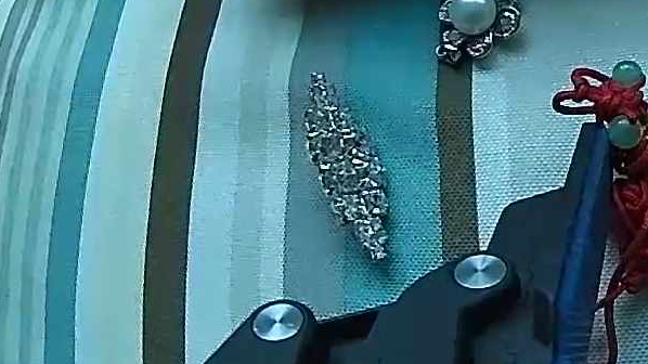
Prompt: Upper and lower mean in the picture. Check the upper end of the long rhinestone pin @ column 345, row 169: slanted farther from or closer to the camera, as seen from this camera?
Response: farther from the camera

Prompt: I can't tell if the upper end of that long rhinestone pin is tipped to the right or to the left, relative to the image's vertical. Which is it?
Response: to the left

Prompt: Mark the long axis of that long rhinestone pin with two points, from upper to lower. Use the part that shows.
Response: column 313, row 73 and column 383, row 262

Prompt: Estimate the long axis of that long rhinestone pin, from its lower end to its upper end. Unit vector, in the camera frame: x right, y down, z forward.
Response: x=-0.30, y=-0.88, z=0.36

